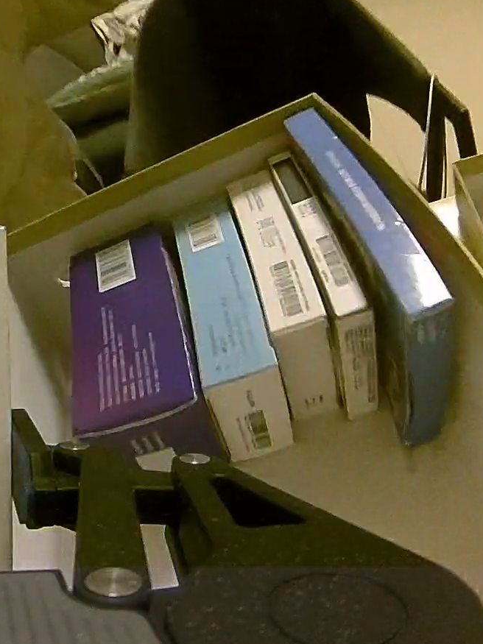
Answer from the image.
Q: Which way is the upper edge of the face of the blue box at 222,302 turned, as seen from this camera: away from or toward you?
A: Away from me.
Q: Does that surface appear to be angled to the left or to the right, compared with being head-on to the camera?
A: To the left.
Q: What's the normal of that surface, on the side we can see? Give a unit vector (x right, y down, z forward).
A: x=-0.24, y=-0.64, z=-0.73
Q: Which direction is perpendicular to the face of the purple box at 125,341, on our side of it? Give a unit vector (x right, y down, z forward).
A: x=-0.24, y=-0.63, z=-0.74
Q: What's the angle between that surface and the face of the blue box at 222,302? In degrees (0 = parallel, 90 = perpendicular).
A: 1°.
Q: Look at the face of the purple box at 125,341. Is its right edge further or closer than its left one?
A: Closer.
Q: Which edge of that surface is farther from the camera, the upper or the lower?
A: The upper edge.
